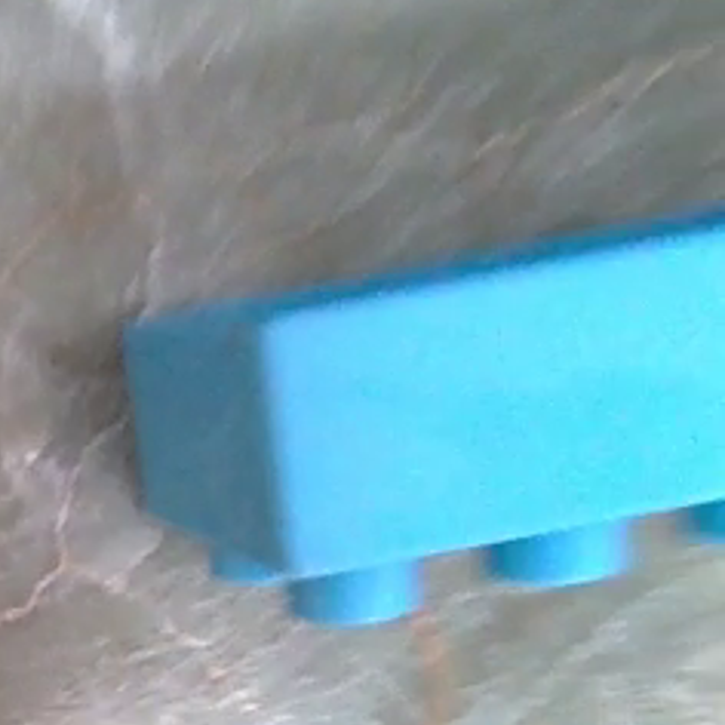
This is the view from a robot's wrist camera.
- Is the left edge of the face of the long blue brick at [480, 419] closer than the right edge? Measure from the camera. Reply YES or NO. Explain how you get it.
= Normal (right, down, forward): (0.46, 0.03, -0.89)
Result: YES
